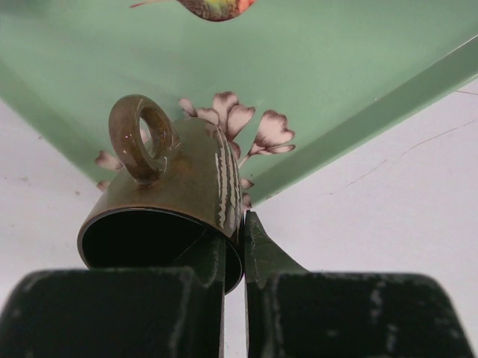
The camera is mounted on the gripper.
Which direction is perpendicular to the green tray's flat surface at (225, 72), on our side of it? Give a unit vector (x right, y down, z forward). [-0.20, 0.52, -0.83]
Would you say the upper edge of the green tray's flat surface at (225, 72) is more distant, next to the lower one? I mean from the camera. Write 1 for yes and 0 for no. 0
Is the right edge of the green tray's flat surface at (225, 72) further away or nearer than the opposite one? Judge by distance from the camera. nearer
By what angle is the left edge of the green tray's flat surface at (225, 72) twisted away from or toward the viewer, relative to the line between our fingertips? 11 degrees away
